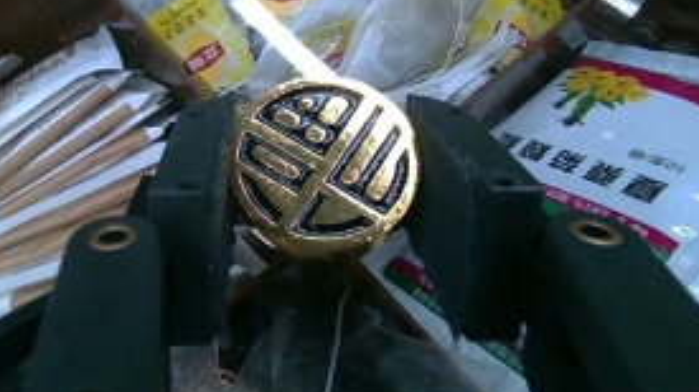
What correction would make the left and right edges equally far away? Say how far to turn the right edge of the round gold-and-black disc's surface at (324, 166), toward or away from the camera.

turn it toward the camera by 6°

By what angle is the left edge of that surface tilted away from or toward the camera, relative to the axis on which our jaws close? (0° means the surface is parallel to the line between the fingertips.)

0°

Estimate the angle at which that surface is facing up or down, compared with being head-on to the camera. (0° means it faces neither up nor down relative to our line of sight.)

up by 21°

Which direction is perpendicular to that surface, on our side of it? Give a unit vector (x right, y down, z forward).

x=0.14, y=-0.31, z=-0.94

